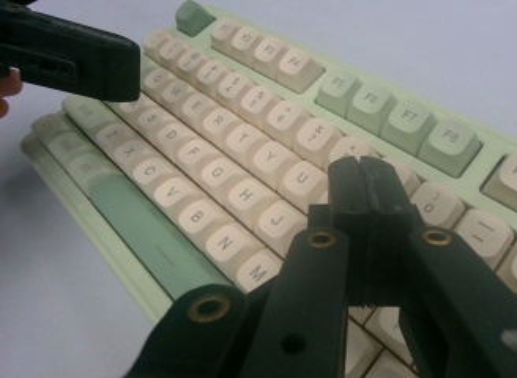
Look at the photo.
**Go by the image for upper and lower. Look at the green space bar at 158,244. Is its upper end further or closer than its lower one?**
further

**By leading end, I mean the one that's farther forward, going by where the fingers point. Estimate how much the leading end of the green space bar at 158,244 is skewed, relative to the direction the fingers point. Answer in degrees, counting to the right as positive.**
-53

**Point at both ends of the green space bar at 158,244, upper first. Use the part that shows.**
99,183 and 213,300

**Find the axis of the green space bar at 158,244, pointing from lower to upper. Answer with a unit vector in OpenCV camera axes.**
(-0.65, -0.48, 0.59)

